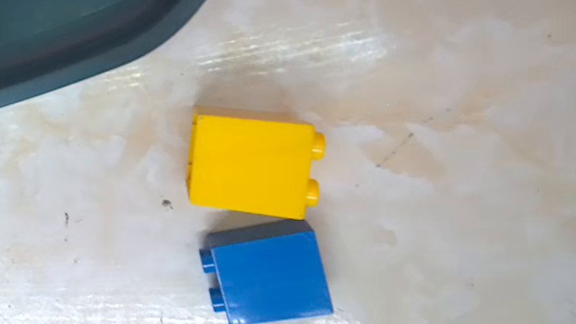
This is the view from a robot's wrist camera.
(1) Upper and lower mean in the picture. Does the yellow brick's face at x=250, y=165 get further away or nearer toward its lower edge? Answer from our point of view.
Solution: further away
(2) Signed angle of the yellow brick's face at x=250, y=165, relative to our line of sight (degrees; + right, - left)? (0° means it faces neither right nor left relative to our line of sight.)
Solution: 8
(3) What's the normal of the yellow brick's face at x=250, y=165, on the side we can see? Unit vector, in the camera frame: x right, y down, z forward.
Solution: x=0.19, y=0.19, z=-0.96
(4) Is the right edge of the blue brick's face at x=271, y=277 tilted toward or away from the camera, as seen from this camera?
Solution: away
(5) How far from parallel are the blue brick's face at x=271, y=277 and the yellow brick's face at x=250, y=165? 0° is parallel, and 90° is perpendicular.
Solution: 1 deg
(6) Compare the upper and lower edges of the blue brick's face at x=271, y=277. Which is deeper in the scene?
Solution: lower
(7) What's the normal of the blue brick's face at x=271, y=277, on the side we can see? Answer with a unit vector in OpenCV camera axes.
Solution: x=0.20, y=0.17, z=-0.96
